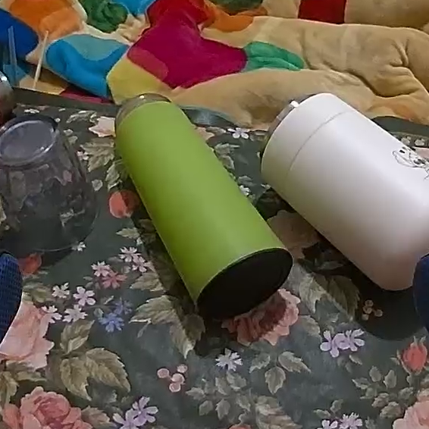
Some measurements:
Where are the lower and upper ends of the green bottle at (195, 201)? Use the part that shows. (256, 306) and (135, 95)
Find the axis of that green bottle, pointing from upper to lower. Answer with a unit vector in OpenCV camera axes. (0.43, 0.72, -0.55)
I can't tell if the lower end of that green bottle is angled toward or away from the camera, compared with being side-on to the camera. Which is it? toward
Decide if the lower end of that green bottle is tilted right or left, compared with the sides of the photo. right
